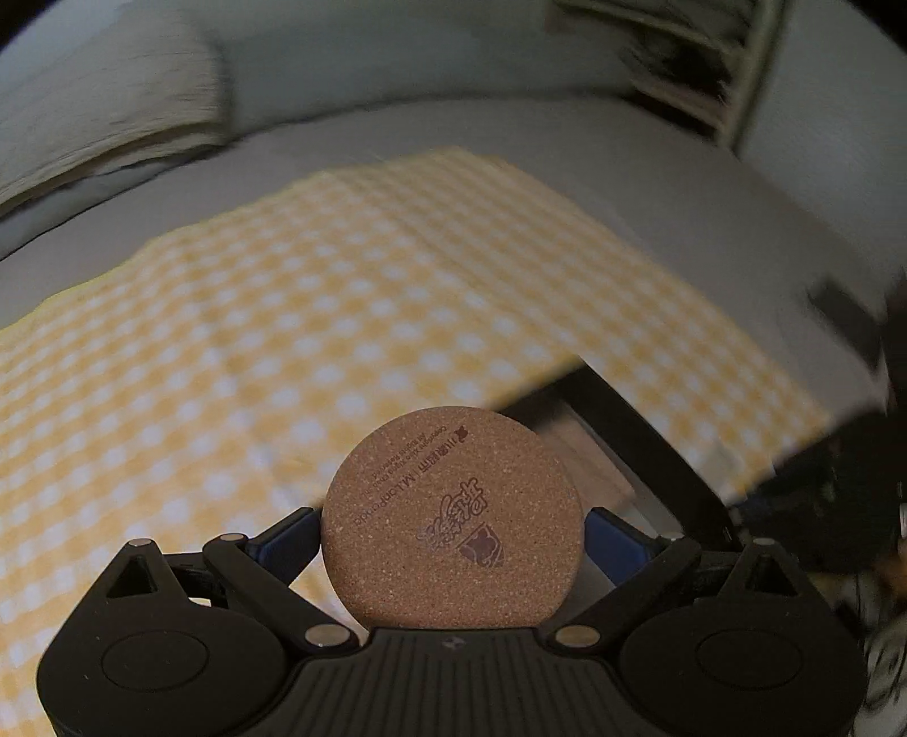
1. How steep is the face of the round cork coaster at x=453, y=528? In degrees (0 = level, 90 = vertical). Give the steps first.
Normal (right, down, forward): (-0.02, -0.54, -0.84)
Up: (0.09, -0.64, -0.76)
Result: 10°
